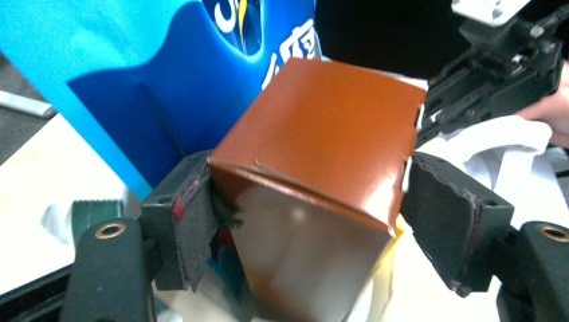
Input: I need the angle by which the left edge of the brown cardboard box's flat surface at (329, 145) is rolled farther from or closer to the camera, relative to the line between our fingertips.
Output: 1° farther.
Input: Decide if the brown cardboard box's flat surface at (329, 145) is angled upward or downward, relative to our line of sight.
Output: Up.
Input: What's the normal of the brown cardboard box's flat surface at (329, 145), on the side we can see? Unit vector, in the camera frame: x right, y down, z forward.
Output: (-0.02, -0.61, -0.79)
